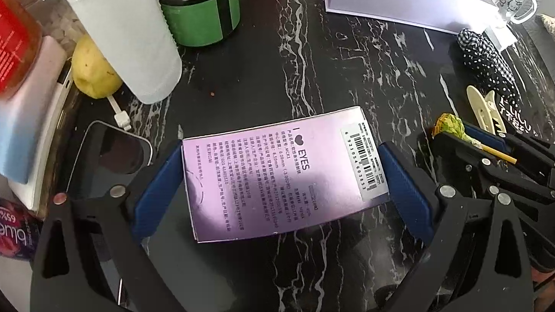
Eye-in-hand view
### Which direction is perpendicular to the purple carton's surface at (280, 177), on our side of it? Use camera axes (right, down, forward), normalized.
x=0.02, y=-0.19, z=-0.98

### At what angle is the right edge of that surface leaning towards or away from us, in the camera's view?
2° away from us

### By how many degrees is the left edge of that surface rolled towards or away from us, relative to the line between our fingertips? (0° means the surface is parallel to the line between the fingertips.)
1° towards us

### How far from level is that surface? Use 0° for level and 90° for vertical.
4°

